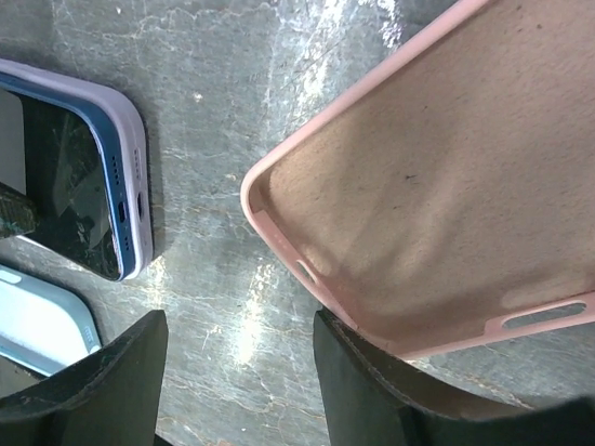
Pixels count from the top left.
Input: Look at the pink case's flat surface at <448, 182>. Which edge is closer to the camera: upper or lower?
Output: upper
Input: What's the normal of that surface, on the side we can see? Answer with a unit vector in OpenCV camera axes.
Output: (-0.33, 0.42, -0.84)
